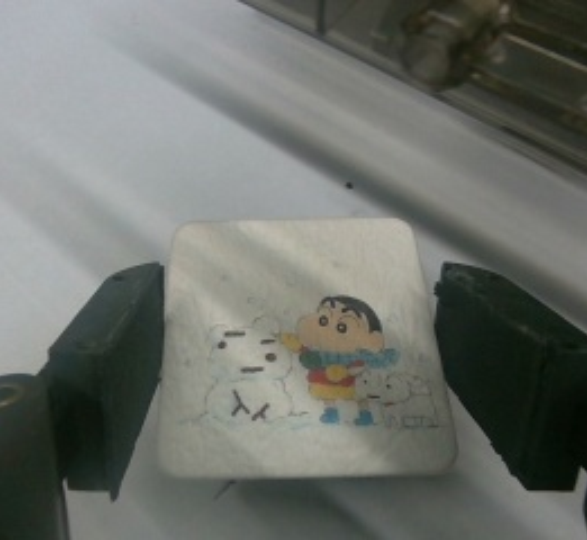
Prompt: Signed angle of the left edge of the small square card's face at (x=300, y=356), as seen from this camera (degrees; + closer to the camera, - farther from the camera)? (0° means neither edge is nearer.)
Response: 4

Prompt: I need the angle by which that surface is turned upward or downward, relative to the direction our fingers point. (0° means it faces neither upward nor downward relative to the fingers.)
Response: 44° upward.

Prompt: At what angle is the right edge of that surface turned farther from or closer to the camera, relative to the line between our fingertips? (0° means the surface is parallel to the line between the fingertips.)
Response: 2° closer to the camera.

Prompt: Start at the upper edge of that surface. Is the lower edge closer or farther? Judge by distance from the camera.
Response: Closer.

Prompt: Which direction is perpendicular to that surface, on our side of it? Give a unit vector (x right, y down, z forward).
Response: (0.05, -0.45, -0.89)

